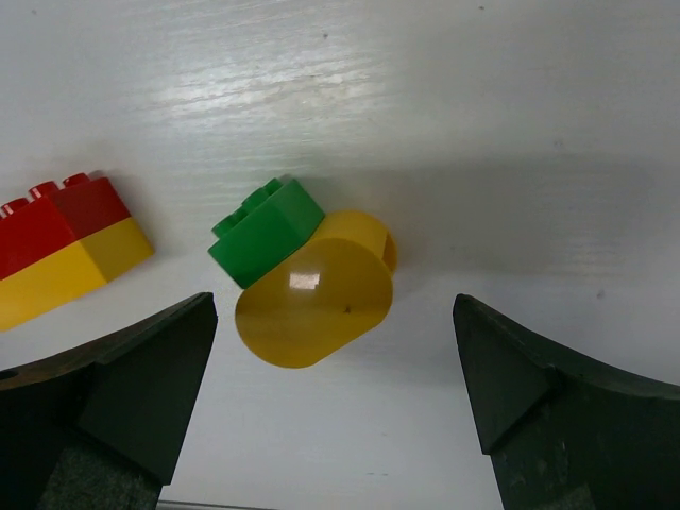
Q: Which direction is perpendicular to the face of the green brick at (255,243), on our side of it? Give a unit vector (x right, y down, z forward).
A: [-0.17, 0.37, -0.91]
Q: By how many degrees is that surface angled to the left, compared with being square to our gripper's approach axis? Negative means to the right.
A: 10
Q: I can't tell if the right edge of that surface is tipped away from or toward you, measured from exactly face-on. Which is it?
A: Toward
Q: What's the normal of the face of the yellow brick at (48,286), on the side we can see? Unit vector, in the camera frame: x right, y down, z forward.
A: [-0.18, 0.36, -0.92]
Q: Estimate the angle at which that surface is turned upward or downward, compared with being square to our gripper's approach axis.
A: 29 degrees up
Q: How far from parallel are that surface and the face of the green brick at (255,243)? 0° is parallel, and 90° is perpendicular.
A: 1 degree
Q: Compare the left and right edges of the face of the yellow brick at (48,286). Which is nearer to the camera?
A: Right
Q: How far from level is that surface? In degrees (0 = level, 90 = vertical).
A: 1 degree
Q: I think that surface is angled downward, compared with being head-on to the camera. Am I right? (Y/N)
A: Y
